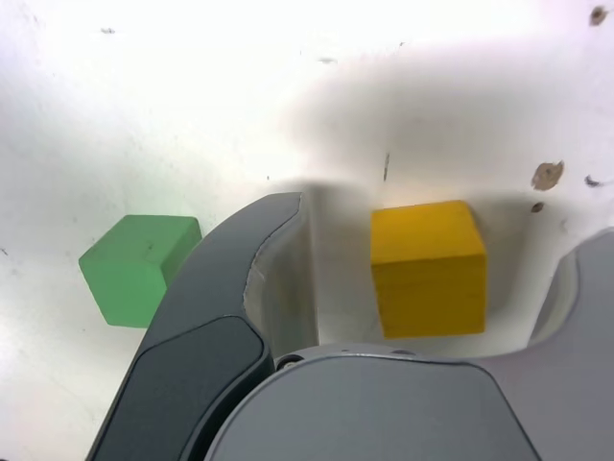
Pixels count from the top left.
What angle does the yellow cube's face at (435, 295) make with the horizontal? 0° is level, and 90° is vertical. 4 degrees
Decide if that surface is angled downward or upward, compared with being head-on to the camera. down
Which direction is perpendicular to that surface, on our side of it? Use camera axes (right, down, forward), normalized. (-0.15, 0.48, -0.86)
